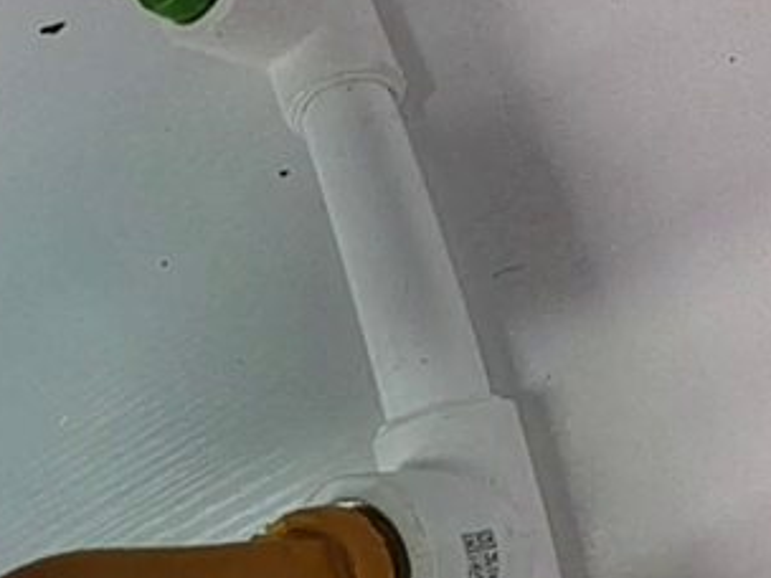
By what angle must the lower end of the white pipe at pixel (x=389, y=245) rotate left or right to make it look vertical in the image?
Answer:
turn it left by 17 degrees
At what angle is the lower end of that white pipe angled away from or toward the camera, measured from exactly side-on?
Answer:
toward the camera by 25 degrees
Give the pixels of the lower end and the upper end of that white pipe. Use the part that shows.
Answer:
(x=436, y=408) and (x=337, y=83)
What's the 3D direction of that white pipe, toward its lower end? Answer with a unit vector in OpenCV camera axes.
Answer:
x=0.25, y=0.90, z=-0.37
